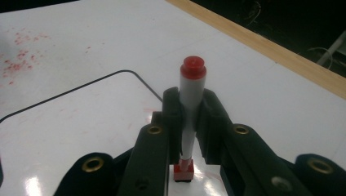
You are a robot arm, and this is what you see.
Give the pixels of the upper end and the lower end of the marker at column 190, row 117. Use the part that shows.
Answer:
column 194, row 56 and column 185, row 182
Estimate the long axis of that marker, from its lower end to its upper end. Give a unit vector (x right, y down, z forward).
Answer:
x=0.00, y=-0.81, z=-0.59
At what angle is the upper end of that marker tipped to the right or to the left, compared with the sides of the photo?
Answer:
right by 4°
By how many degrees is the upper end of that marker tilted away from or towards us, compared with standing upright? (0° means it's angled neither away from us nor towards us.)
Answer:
away by 9°
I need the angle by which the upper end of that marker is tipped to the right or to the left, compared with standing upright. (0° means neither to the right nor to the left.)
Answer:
left by 8°
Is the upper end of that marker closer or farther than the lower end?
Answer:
closer
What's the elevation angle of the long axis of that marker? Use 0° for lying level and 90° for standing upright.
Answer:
78°
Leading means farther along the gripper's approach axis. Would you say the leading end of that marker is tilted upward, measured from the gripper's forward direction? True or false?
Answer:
false
